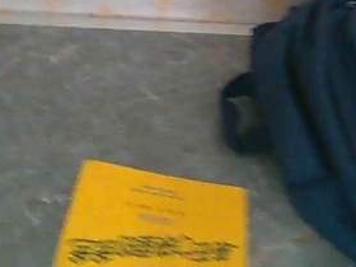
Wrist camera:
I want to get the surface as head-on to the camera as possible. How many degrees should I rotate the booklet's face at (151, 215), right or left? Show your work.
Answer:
Normal (right, down, forward): x=0.17, y=-0.58, z=-0.80
Result: Turn it left by 9°
